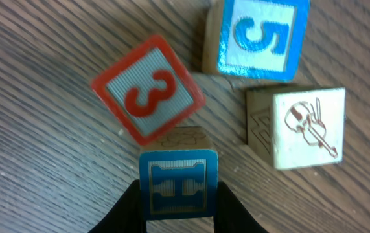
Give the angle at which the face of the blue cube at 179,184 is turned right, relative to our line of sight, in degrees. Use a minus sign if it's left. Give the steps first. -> Normal (right, down, forward): [0.08, 0.25, -0.97]
Result: 4
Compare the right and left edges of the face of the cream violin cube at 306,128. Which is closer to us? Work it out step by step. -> Normal (right, down, forward): [0.09, 0.19, -0.98]
Result: the left edge
